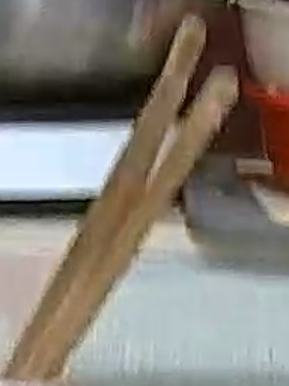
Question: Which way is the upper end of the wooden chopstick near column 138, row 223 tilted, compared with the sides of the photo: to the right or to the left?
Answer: right

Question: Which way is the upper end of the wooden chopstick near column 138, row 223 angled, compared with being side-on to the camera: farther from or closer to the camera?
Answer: closer

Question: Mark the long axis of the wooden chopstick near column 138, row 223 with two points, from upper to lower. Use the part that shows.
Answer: column 235, row 71 and column 38, row 375

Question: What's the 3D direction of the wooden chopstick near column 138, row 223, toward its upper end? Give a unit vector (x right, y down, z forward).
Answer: [0.46, -0.72, -0.51]

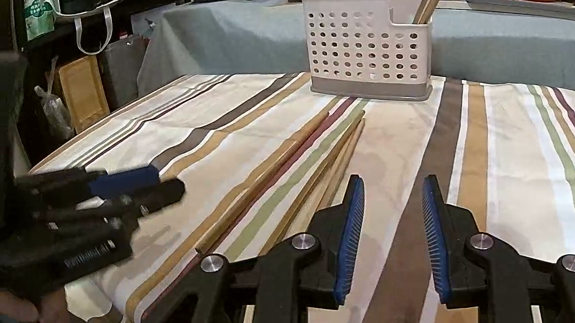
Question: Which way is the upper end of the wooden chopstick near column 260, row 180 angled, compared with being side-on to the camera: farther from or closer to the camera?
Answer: farther

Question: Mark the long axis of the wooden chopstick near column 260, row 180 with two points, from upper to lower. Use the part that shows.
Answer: column 325, row 109 and column 199, row 253

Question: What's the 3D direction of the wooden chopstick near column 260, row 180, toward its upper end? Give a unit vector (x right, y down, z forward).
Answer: [0.47, -0.54, 0.70]

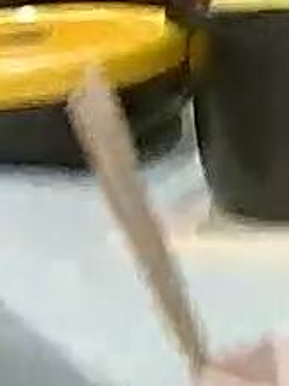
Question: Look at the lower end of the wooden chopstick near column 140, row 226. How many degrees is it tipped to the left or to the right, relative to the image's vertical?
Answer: 23° right

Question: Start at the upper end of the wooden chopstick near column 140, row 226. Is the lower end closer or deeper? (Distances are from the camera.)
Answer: deeper

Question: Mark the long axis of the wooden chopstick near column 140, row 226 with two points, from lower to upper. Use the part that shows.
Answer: column 207, row 378 and column 80, row 73

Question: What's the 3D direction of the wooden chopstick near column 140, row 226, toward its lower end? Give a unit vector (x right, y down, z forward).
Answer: [0.39, 0.91, 0.13]

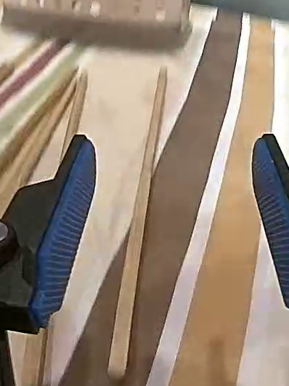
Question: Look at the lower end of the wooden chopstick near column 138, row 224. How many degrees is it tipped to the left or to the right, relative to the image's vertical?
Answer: 9° left

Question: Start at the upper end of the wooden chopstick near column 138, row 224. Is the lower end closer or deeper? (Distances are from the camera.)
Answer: closer

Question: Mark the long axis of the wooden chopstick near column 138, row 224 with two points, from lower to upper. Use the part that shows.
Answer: column 113, row 379 and column 164, row 66

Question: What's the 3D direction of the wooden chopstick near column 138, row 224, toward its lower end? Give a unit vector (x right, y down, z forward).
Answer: [-0.11, 0.69, -0.71]

